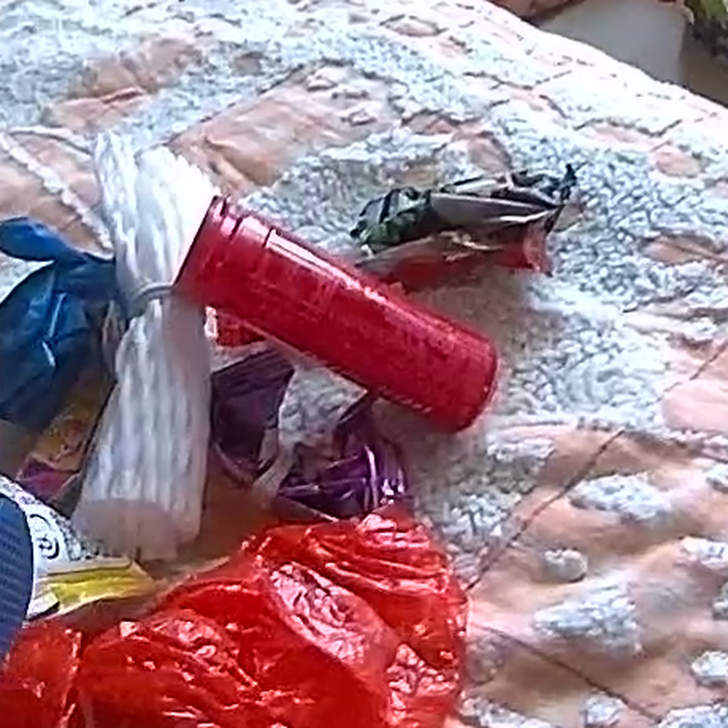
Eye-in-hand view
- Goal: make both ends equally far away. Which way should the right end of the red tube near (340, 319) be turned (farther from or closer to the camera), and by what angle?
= turn it 8 degrees closer to the camera
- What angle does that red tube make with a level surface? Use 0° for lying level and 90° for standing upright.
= 39 degrees
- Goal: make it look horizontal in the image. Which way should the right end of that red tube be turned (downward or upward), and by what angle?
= turn it 30 degrees up
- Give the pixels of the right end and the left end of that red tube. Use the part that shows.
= (487, 401) and (194, 235)
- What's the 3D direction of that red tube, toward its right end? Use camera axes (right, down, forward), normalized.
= (0.86, 0.48, 0.18)
